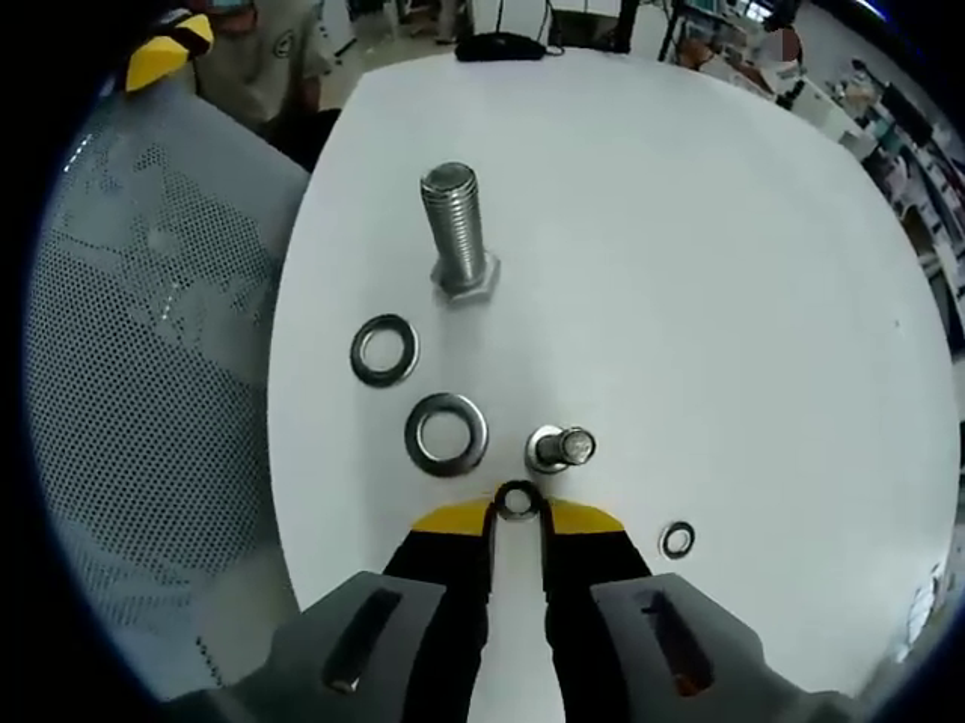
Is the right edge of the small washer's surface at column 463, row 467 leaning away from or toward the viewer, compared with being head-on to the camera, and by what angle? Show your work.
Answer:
Normal (right, down, forward): [-0.07, -0.28, -0.96]
Result: Toward by 8 degrees
